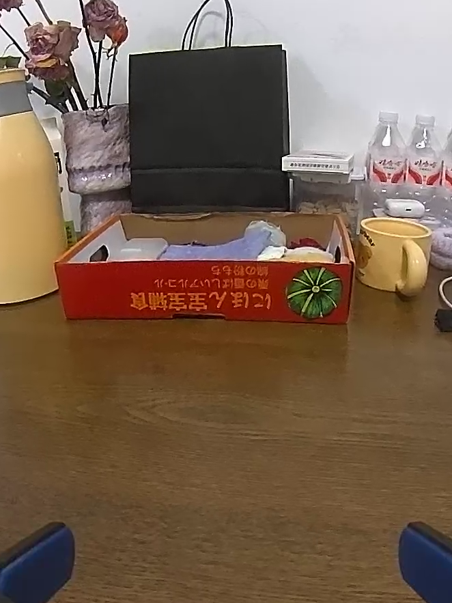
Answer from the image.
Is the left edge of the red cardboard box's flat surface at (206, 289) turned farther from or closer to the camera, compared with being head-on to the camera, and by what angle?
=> 10 degrees farther
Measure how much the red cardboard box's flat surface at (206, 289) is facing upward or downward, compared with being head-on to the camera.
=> 24 degrees down
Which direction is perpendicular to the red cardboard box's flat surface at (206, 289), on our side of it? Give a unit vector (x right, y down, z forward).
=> [-0.13, 0.43, -0.89]
